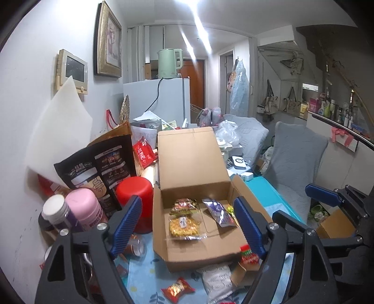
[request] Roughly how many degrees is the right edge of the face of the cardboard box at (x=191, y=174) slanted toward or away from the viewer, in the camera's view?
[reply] Away by 6 deg
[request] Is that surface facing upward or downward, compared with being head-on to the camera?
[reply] Up
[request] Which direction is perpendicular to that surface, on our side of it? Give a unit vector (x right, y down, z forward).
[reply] x=0.06, y=-0.61, z=-0.79
